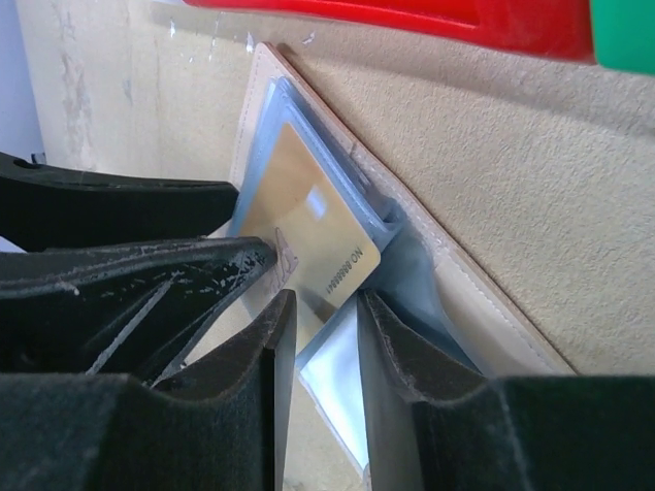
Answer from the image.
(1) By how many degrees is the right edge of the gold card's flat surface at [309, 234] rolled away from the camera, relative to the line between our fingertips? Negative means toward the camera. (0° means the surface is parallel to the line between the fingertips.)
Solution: -51
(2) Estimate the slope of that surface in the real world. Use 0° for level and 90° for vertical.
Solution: 4 degrees
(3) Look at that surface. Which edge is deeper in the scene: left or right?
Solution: left
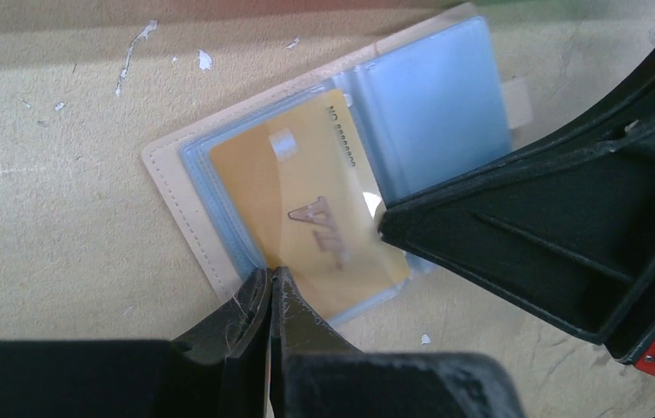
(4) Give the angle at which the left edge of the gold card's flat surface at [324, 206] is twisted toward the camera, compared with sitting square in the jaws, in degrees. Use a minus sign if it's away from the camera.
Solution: 8
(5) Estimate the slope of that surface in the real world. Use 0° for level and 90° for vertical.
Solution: 10 degrees
